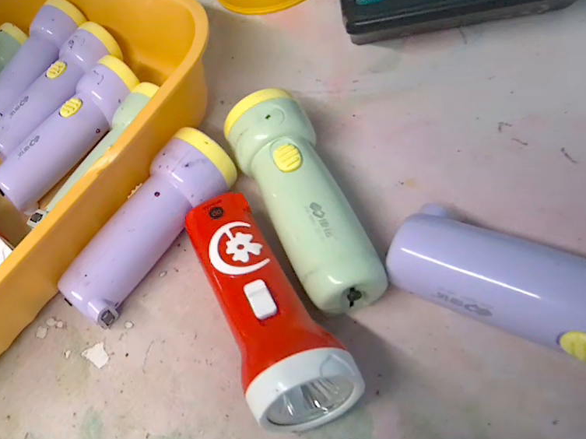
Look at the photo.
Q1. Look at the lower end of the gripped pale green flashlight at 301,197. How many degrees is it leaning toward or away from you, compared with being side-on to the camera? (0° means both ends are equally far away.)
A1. 30° toward

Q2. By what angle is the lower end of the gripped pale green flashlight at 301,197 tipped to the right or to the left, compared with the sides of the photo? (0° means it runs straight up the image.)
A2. 28° right

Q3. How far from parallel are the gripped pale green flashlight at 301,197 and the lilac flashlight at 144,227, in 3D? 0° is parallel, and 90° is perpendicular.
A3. 58°

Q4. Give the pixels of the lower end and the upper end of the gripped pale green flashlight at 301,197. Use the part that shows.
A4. 360,308 and 247,96

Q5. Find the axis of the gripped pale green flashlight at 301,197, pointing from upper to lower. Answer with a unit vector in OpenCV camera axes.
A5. (0.39, 0.80, -0.46)

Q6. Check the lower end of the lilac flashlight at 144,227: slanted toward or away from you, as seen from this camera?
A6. toward

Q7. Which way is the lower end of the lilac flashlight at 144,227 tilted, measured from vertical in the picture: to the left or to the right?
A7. left

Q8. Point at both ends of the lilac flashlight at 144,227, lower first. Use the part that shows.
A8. 78,311 and 212,140

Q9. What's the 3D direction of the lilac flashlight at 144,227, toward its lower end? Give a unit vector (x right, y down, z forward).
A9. (-0.57, 0.76, -0.31)

